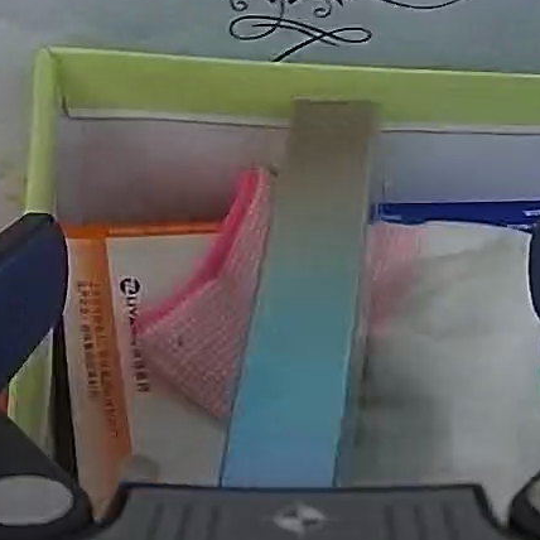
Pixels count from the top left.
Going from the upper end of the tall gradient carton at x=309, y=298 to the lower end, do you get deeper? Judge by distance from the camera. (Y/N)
N
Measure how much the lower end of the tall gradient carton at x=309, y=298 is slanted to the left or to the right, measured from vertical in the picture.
To the left by 8°
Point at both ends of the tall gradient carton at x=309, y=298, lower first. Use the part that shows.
x=281, y=496 and x=336, y=98
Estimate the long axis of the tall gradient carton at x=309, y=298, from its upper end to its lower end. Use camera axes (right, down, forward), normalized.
[-0.14, 0.79, -0.60]
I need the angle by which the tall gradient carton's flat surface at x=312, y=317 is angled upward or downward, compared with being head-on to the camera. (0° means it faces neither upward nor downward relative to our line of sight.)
Upward by 34°
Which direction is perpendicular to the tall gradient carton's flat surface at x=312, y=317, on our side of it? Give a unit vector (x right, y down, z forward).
[0.05, -0.60, -0.80]
